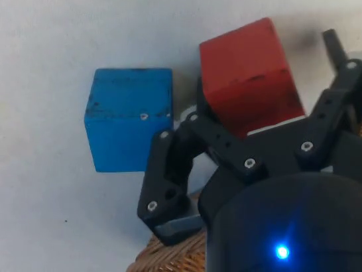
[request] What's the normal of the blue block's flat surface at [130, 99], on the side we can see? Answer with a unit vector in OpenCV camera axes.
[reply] [-0.04, -0.68, -0.73]
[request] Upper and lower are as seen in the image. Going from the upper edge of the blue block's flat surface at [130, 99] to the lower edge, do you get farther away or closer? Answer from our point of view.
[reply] closer
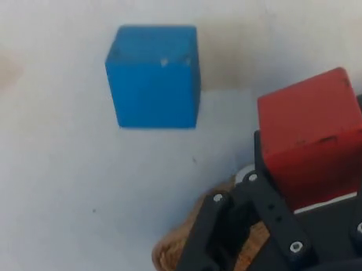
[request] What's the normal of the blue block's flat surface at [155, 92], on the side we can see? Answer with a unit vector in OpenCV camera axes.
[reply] [-0.12, 0.61, -0.78]
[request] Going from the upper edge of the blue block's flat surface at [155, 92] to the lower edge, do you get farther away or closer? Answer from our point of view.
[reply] farther away
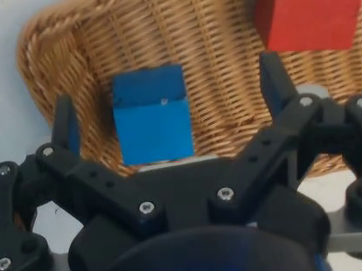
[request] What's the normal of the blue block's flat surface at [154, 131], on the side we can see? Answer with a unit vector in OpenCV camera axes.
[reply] [0.07, 0.58, -0.81]
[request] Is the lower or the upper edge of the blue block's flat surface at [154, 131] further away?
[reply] the lower edge
